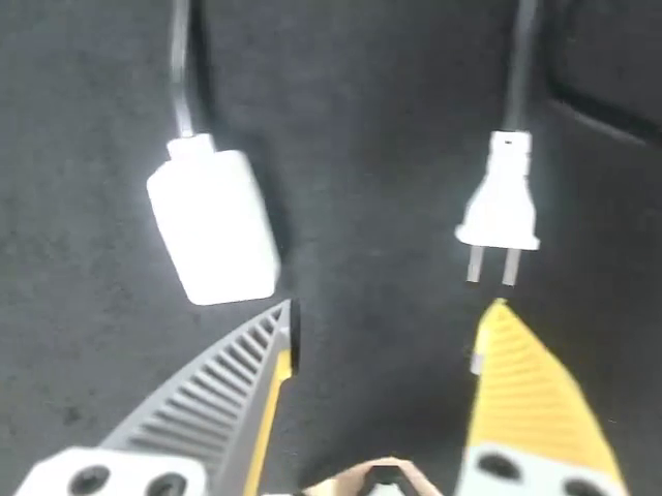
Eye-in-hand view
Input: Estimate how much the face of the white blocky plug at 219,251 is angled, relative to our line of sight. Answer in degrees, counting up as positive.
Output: -28
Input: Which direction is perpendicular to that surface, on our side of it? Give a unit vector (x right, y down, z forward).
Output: [-0.02, 0.45, -0.89]
